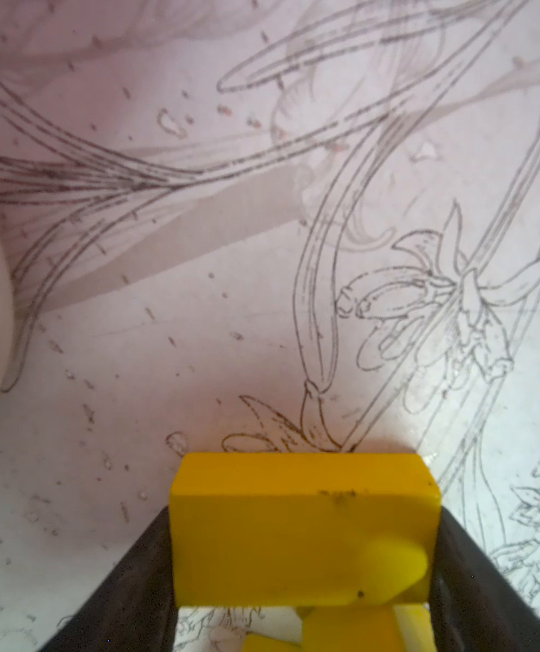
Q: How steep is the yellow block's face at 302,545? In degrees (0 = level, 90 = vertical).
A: 3°
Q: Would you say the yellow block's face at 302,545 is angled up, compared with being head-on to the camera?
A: no
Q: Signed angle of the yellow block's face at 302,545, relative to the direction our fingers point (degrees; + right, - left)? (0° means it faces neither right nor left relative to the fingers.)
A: 3
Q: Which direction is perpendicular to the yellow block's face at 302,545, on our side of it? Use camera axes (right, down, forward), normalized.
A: (-0.05, 0.18, -0.98)
